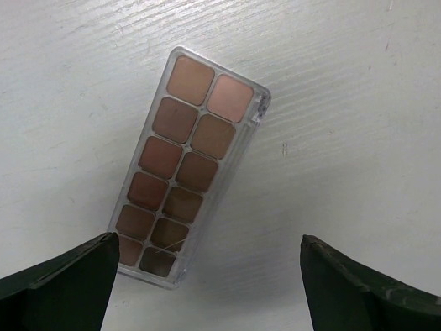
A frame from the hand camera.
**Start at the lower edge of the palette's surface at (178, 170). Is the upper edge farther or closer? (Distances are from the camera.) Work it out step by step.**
Normal (right, down, forward): [0.05, 0.31, -0.95]
Result: closer

